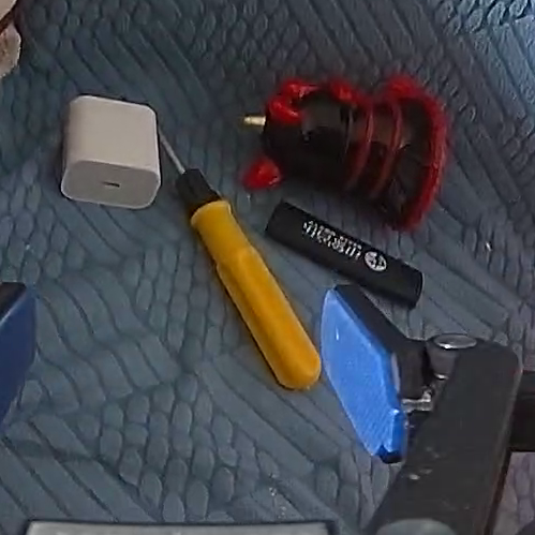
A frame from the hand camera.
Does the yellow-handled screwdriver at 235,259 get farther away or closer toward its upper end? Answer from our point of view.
farther away

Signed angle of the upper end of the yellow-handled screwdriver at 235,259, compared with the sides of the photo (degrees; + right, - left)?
-30

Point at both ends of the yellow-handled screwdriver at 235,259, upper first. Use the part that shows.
161,132 and 310,386

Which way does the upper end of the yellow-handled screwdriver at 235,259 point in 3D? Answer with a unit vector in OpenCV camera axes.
[-0.49, -0.81, 0.32]

